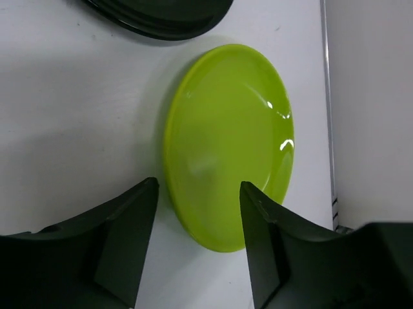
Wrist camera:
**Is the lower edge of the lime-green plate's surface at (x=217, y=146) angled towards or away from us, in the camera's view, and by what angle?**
away by 3 deg

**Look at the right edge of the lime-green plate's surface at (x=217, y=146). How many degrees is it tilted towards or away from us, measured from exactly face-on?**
away by 49 deg

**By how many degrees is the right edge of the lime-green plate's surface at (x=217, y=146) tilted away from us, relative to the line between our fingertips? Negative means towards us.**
46

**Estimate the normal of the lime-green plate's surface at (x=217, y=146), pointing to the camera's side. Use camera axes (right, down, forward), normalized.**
x=0.72, y=0.06, z=-0.69

